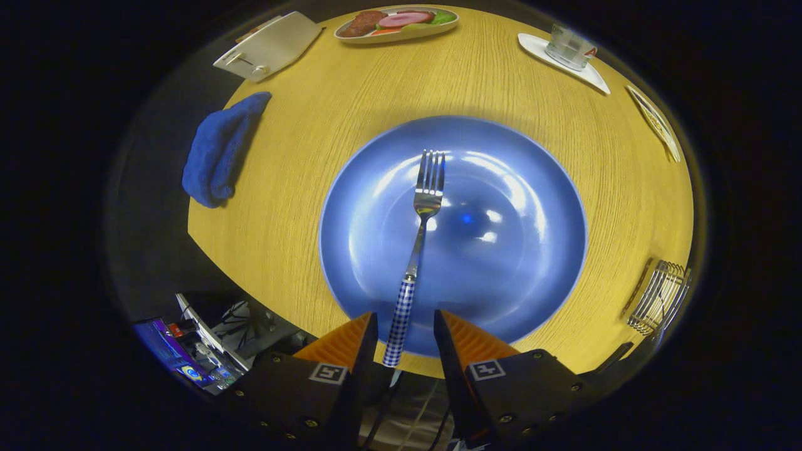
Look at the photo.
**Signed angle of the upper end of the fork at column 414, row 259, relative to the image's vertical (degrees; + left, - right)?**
-13

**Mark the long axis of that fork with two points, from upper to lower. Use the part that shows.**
column 437, row 151 and column 388, row 366

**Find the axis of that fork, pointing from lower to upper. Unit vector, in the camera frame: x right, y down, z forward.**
(0.20, -0.96, 0.20)

